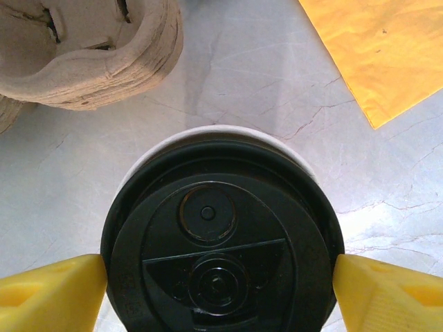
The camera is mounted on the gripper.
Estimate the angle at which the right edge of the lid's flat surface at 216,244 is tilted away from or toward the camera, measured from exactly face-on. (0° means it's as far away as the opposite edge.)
4 deg toward the camera
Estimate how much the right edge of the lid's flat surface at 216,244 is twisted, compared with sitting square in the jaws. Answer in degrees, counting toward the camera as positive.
3
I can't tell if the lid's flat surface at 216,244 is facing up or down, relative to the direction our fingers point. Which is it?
Up
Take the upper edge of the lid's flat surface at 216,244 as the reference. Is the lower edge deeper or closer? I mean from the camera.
Deeper
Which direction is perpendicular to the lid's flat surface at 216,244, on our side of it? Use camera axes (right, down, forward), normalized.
x=-0.05, y=0.09, z=-1.00
